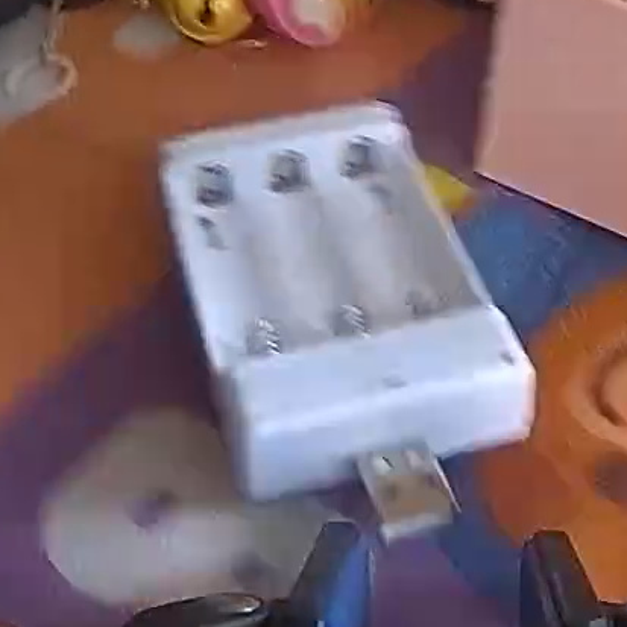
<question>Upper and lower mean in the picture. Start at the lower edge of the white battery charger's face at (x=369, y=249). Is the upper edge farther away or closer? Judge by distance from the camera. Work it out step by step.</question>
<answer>Normal (right, down, forward): [-0.05, -0.60, -0.80]
Result: Farther away.</answer>
